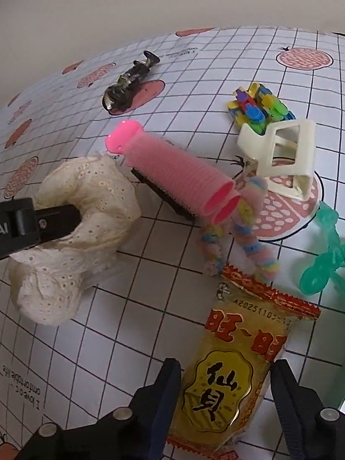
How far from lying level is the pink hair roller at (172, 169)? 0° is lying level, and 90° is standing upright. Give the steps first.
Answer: Ends: left (111, 130); right (232, 212)
Axis, right to left (right, down, forward): x=-0.54, y=-0.54, z=0.64
Up: x=-0.37, y=-0.44, z=-0.82
Result: 5 degrees
